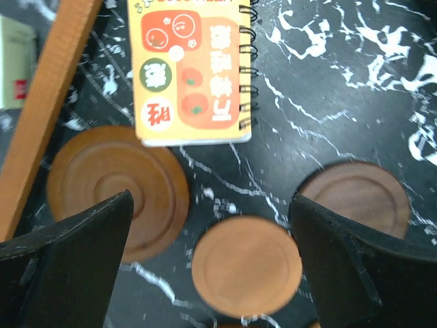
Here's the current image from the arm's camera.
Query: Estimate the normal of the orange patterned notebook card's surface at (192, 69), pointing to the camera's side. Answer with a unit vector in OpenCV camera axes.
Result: (0.01, 0.16, -0.99)
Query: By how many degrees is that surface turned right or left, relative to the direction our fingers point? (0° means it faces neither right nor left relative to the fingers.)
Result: 0°
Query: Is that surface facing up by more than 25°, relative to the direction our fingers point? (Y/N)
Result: Y
